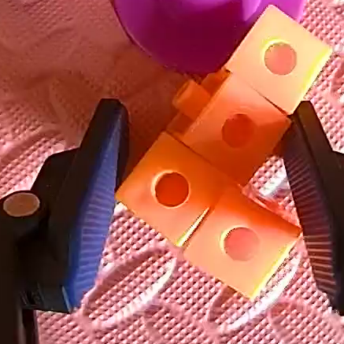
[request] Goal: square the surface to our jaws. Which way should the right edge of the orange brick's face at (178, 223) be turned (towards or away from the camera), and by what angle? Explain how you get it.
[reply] Normal (right, down, forward): [-0.08, 0.06, -1.00]
Line between the fingertips: [1.00, 0.01, -0.06]
Result: turn it 1 deg away from the camera
